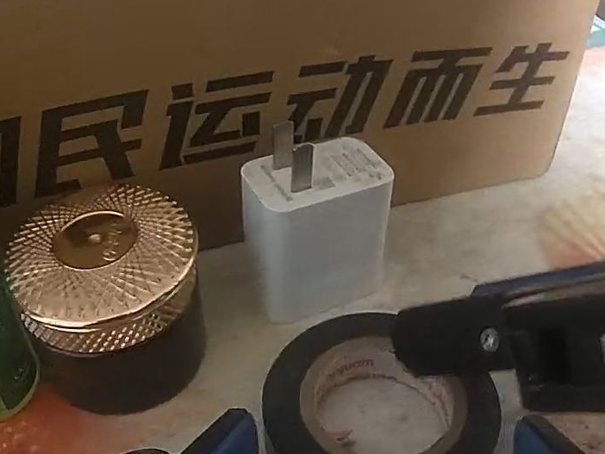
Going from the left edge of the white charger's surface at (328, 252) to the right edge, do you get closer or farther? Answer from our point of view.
farther
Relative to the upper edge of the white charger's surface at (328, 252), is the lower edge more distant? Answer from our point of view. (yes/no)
yes
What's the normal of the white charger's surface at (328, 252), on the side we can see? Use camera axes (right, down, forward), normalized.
(0.43, 0.57, -0.70)
